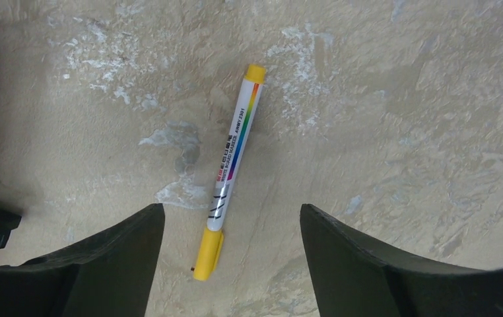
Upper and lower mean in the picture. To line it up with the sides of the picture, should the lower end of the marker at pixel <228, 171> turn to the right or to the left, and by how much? turn it 15 deg right
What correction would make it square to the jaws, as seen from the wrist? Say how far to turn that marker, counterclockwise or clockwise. turn it 15 deg CCW
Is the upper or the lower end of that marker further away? lower
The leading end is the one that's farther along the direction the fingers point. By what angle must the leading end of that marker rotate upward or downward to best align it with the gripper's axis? turn it 68 deg down
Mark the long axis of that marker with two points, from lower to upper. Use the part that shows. <200, 280> and <256, 64>
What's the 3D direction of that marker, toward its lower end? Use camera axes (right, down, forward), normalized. [-0.26, 0.89, 0.38]
